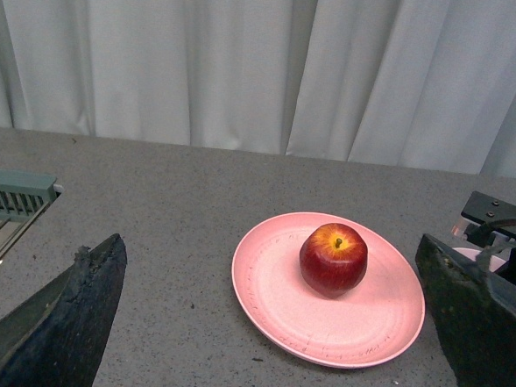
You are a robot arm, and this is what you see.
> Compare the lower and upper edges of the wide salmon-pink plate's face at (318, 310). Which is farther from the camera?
Upper
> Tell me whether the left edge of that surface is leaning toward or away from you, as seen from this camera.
Toward
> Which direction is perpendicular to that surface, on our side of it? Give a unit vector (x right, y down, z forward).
[0.08, -0.79, -0.61]
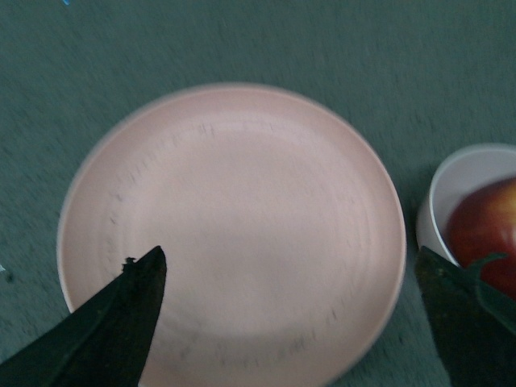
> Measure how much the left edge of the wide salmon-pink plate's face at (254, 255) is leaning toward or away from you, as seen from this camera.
2° toward
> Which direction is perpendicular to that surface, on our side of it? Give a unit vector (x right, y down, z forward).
[0.05, -0.46, -0.88]
